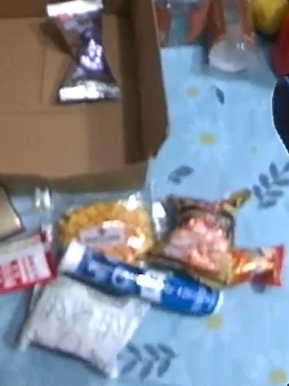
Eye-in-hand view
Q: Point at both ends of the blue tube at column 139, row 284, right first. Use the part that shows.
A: column 219, row 305 and column 61, row 256
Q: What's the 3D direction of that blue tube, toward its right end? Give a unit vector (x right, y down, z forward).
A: (0.91, 0.36, 0.18)
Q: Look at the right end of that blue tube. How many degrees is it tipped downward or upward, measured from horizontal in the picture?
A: Down by 17°
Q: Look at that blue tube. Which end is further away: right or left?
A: Right
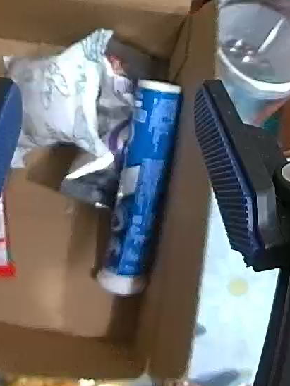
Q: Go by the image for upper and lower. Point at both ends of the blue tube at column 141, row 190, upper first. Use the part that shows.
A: column 161, row 80 and column 118, row 297
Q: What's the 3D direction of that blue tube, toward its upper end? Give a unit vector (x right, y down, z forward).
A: (0.17, -0.94, -0.28)
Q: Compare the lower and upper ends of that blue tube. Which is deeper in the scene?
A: Lower
